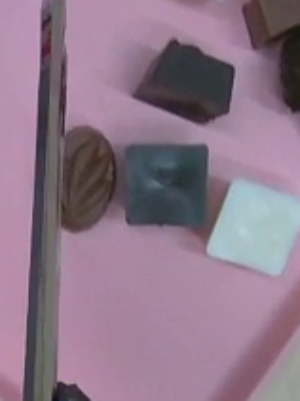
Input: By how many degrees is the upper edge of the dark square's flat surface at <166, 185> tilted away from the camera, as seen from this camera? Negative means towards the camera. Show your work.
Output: Normal (right, down, forward): (0.20, 0.03, -0.98)
Result: -1
